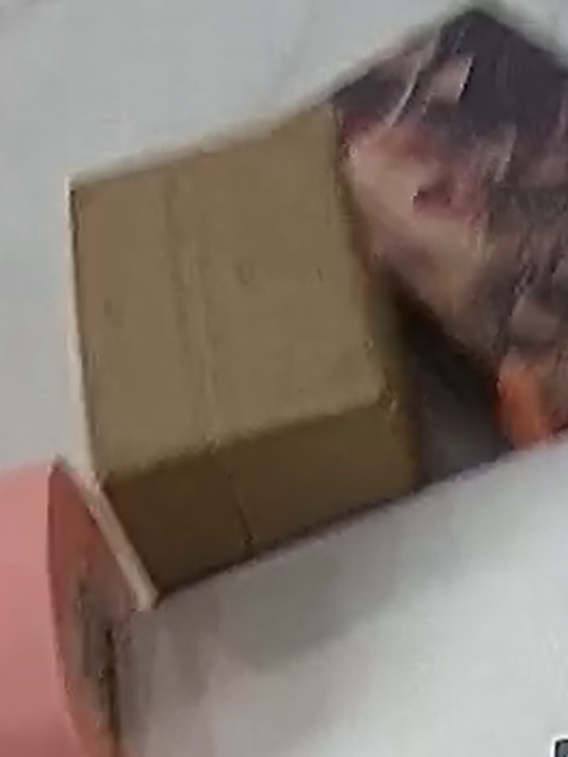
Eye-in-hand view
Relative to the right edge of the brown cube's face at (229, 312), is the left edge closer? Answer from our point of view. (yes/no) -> No.
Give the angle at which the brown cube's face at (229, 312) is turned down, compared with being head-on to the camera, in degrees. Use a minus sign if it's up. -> -39
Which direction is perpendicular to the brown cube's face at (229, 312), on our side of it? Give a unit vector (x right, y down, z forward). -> [-0.21, -0.58, -0.79]
